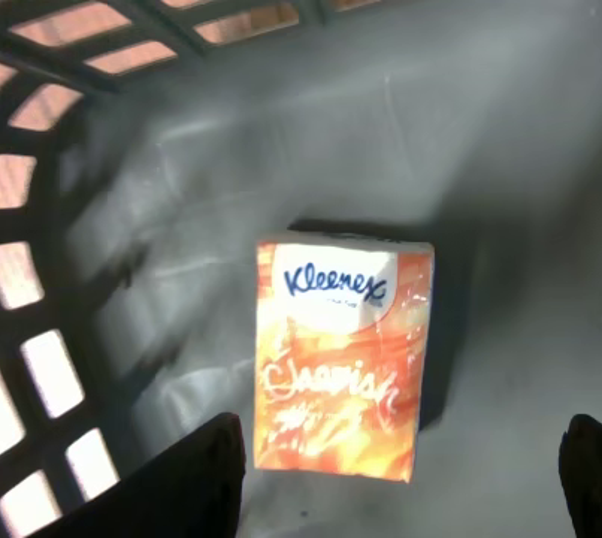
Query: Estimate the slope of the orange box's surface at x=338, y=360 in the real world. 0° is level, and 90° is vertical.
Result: 3 degrees
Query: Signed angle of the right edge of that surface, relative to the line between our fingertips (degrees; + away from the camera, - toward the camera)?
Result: 0
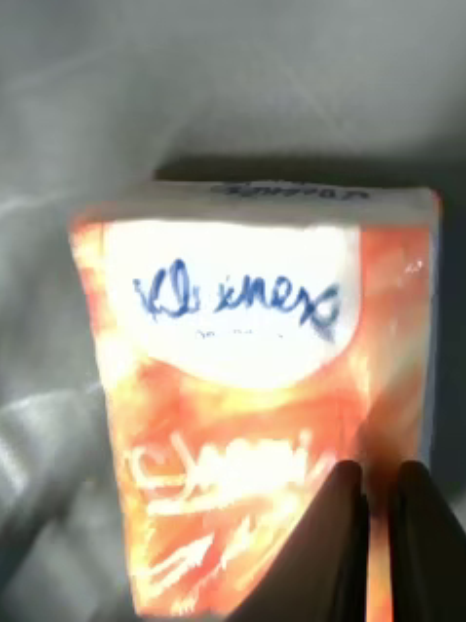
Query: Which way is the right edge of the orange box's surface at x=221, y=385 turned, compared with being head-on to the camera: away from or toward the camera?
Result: toward
